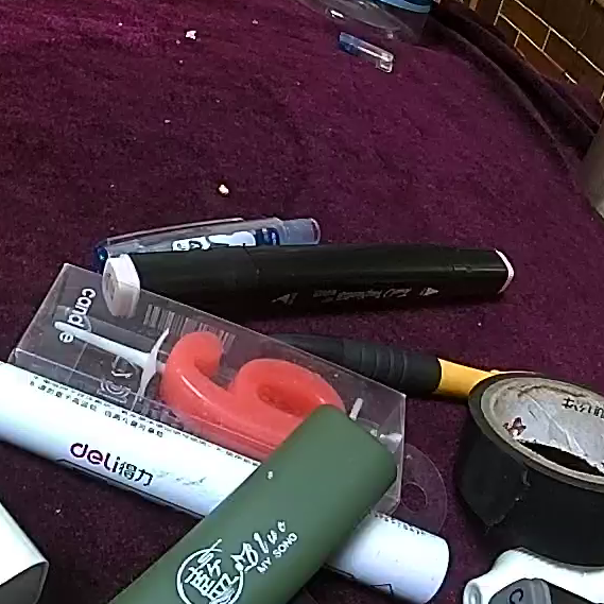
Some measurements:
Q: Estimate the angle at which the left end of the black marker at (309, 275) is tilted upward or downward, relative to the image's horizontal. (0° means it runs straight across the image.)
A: 0 degrees
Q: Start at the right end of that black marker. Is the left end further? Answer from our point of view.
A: no
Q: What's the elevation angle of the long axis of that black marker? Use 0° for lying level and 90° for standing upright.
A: 0 degrees
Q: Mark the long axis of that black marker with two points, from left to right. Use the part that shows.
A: (101, 281) and (513, 279)
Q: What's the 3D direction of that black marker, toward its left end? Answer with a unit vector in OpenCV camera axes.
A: [-0.83, 0.04, -0.56]
